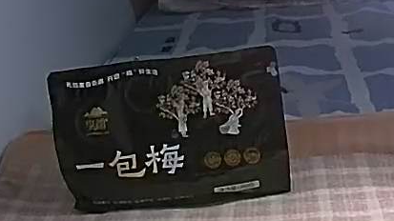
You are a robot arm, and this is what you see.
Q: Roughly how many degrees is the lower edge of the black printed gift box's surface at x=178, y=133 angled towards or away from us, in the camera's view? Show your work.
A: Normal (right, down, forward): [-0.05, 0.14, -0.99]
Result: 10 deg away
